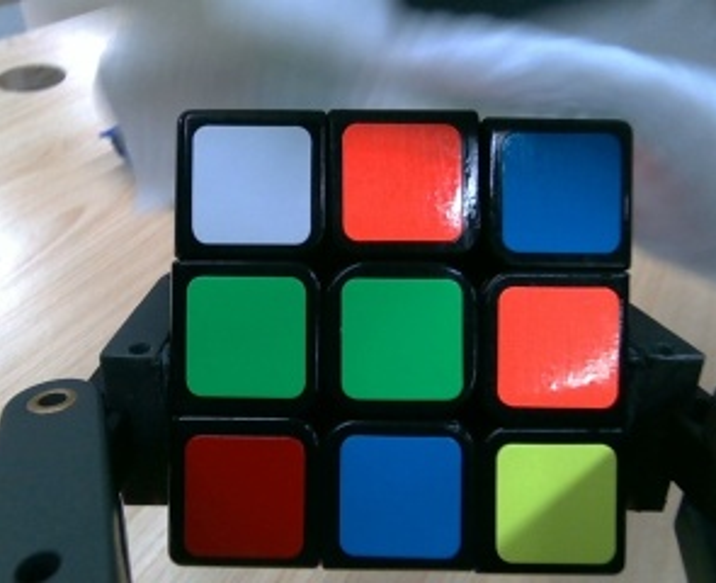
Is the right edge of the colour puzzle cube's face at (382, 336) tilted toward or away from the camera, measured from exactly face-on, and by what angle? away by 3°
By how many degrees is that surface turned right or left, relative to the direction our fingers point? left by 4°
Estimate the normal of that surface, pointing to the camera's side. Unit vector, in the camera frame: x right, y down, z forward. x=0.00, y=0.02, z=-1.00
